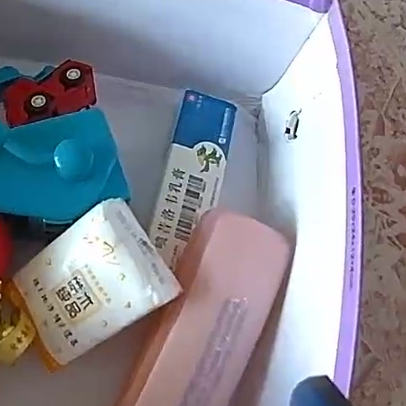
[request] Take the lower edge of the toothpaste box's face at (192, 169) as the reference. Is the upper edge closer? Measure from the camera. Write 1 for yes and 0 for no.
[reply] 0
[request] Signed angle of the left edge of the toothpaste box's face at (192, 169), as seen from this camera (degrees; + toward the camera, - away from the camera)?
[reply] 16
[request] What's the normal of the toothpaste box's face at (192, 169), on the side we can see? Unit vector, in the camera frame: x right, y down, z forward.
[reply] (0.28, -0.32, -0.91)
